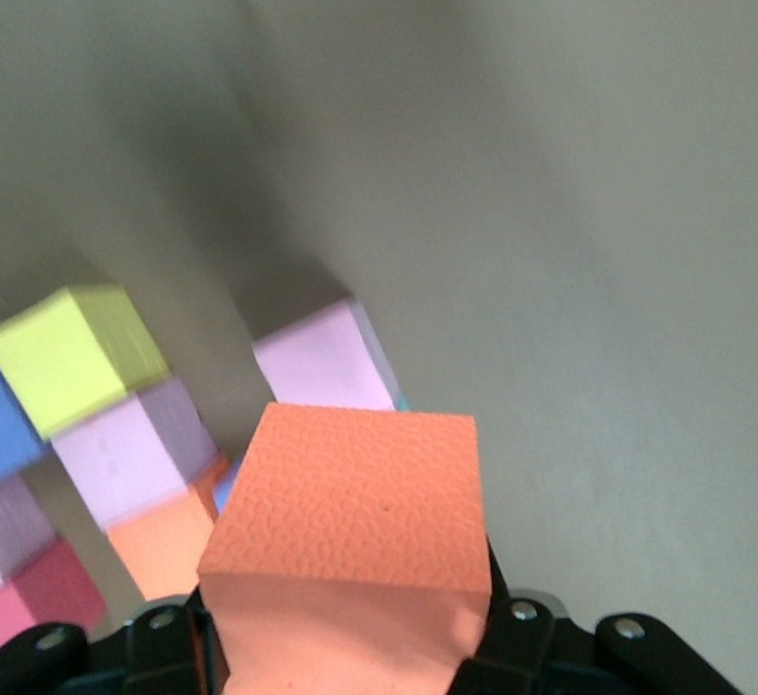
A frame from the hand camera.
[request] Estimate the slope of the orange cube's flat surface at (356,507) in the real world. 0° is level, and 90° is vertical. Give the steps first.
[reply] Normal (right, down, forward): (0.03, -0.87, -0.49)
Up: (-0.07, 0.14, -0.99)
Result: 69 degrees.
